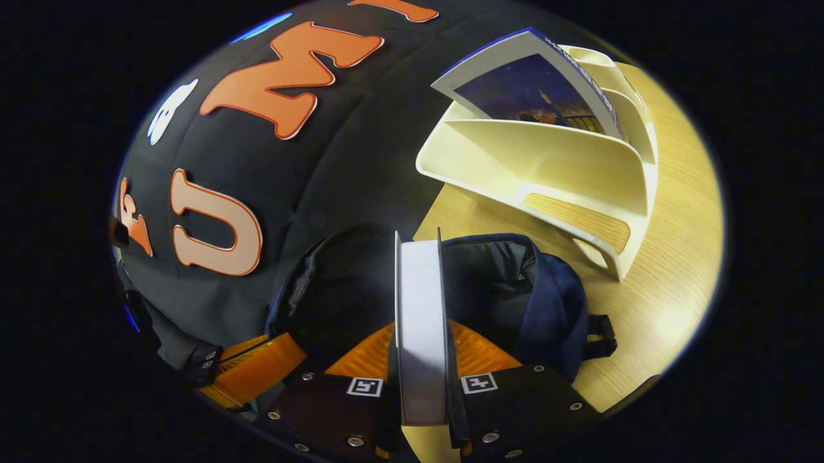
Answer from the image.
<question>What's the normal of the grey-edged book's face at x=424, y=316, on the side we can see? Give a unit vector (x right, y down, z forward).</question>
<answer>[-0.15, -0.58, -0.80]</answer>
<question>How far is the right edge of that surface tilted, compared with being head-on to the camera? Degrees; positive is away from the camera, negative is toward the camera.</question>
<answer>-6</answer>
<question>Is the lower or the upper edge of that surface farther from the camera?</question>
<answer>Upper.</answer>
